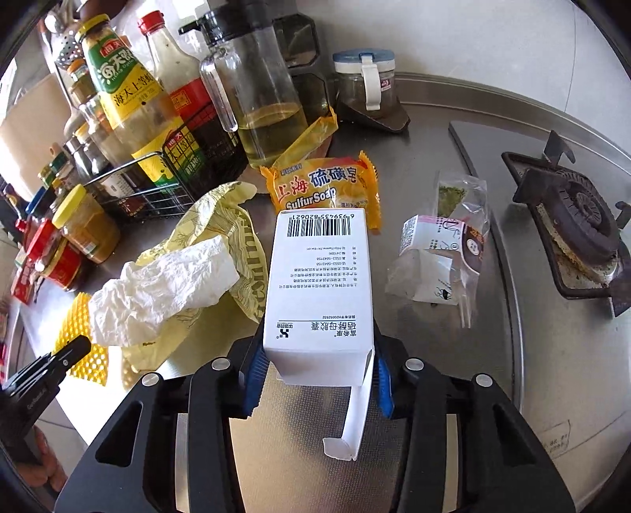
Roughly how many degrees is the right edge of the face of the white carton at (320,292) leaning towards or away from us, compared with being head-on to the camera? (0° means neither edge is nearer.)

7 deg towards us

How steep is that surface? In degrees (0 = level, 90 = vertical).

6 deg

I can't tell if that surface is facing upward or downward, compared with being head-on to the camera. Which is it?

upward

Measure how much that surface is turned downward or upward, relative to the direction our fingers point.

43 deg upward

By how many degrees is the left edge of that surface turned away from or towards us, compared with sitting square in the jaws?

8 deg away from us

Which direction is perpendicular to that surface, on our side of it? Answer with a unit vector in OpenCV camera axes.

[-0.13, -0.48, -0.87]

